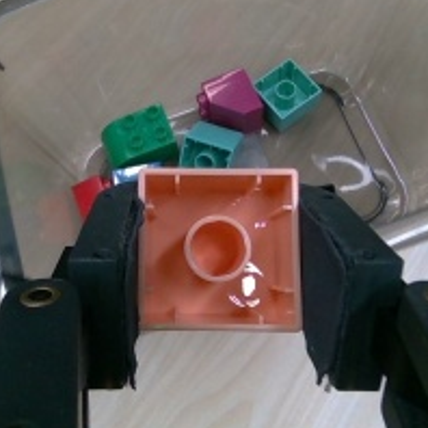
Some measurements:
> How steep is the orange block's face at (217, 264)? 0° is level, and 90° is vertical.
7 deg.
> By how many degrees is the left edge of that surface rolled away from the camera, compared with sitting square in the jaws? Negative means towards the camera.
1
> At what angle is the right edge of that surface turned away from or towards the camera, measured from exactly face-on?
Away from the camera by 4 deg.
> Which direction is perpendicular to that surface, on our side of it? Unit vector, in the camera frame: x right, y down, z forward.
[0.06, -0.22, -0.97]
